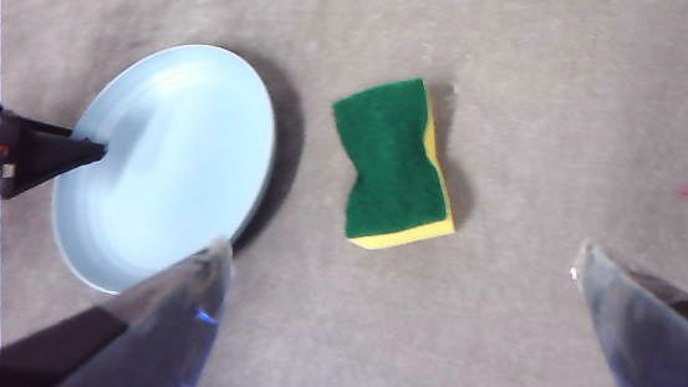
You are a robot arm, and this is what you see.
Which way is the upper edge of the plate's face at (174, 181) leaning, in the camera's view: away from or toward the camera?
Away from the camera.
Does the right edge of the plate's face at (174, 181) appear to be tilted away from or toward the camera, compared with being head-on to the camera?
Toward the camera.
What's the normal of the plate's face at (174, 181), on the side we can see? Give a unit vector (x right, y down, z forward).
(-0.43, -0.28, -0.86)
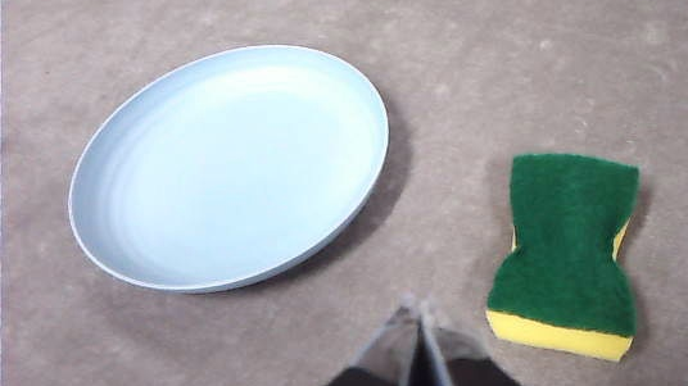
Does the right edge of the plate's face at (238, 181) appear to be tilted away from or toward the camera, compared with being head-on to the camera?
Toward the camera.
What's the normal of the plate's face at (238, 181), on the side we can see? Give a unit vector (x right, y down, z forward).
(-0.23, -0.60, -0.77)
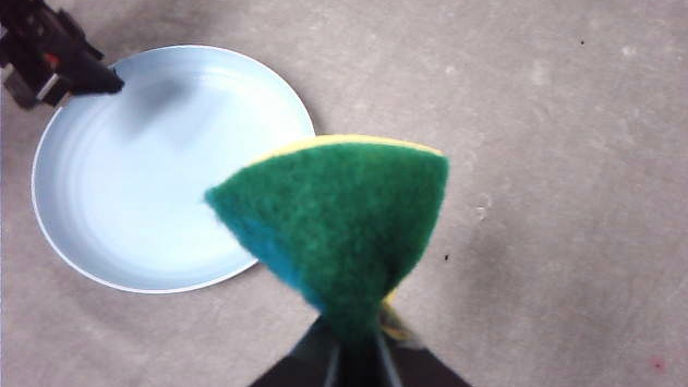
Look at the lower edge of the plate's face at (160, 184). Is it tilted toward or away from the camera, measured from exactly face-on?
Toward the camera.
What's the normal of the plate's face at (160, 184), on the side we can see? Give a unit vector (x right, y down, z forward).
(0.01, -0.40, -0.92)
